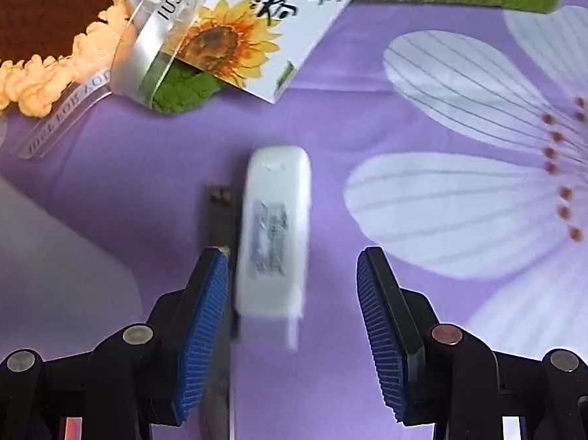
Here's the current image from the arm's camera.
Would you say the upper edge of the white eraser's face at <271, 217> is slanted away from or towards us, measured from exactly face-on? Away
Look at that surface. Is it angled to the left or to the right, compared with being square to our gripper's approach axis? Left
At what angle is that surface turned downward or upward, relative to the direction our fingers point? Up by 42°
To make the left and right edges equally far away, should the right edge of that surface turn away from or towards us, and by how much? Turn it away from us by 13°
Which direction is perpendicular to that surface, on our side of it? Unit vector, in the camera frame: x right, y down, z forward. x=-0.16, y=-0.30, z=-0.94
